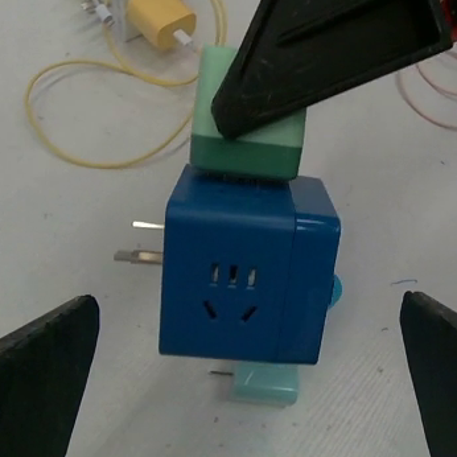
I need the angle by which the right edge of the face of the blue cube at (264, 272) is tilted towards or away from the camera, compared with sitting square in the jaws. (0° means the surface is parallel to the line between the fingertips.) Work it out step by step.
Normal (right, down, forward): (-0.05, 0.31, -0.95)
Line between the fingertips: (1.00, 0.01, -0.08)
Result: Away from the camera by 2°
